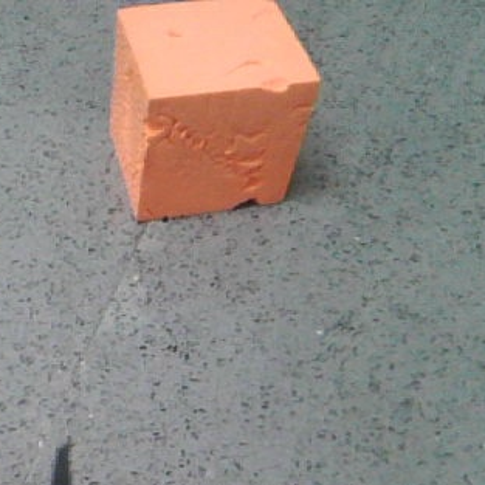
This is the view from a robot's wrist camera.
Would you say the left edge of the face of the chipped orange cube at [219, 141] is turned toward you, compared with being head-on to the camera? Yes.
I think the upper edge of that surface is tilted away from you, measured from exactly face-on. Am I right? No.
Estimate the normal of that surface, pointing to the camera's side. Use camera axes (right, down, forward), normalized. x=0.31, y=0.71, z=-0.63
